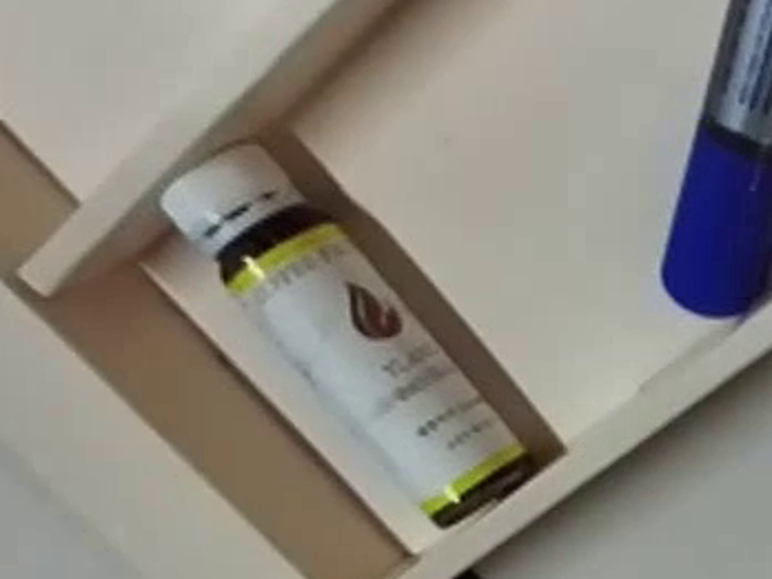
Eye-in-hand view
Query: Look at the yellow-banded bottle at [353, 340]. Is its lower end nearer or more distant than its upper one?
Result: Nearer.
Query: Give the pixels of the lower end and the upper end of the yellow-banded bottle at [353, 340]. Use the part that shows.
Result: [490, 499] and [200, 162]
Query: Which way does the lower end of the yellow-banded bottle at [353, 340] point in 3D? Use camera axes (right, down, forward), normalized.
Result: x=0.58, y=0.80, z=-0.17
